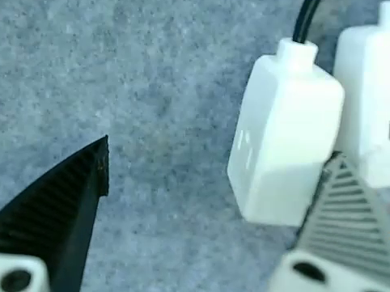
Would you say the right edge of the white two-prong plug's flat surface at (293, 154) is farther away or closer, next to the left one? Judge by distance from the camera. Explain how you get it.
Normal (right, down, forward): x=0.10, y=0.43, z=-0.90
Result: Farther away.
